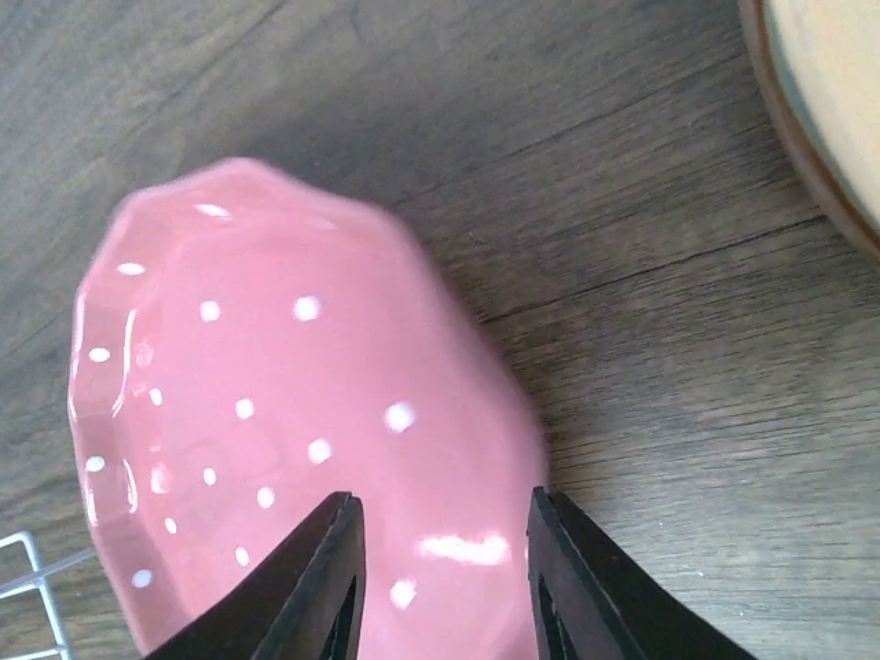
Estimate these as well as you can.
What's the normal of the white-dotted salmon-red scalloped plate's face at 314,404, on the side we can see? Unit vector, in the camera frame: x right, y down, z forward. [-0.45, 0.10, -0.89]
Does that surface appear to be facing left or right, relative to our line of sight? Left.
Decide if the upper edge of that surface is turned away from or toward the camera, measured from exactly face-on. Toward.
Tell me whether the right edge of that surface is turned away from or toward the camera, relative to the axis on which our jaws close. Toward.
